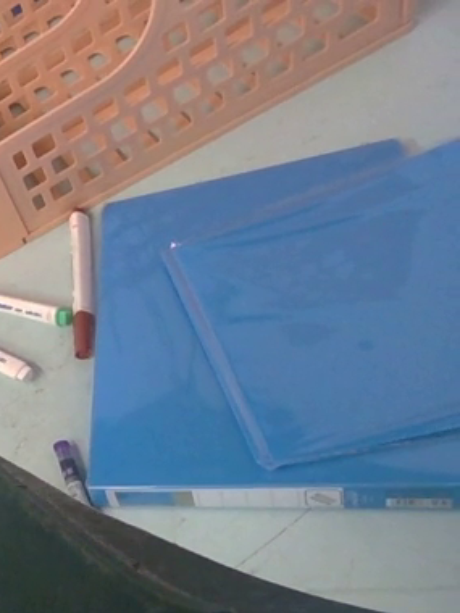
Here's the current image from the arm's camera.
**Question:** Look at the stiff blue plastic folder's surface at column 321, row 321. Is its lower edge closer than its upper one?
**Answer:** Yes

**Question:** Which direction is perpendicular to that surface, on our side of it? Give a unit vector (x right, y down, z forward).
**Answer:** x=-0.13, y=-0.62, z=-0.77

